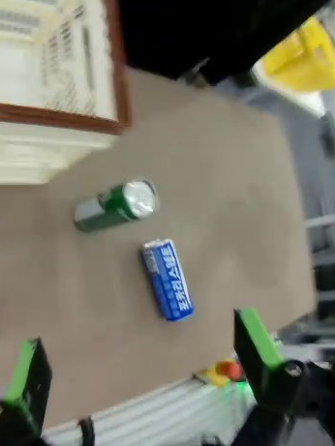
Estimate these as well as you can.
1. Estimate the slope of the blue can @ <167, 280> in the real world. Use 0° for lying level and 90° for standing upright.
1 degree
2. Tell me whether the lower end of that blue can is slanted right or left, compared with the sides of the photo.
Right
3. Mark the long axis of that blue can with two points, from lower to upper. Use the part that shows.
<179, 320> and <154, 240>
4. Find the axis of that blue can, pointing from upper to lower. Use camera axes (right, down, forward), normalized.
(0.31, 0.95, 0.06)
